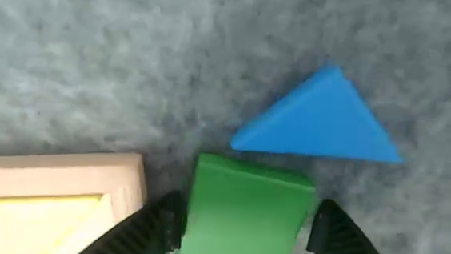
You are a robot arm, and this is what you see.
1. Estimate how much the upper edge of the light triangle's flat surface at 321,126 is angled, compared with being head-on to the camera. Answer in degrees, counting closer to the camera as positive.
21
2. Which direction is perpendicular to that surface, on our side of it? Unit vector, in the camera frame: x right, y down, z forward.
(0.05, 0.34, -0.94)
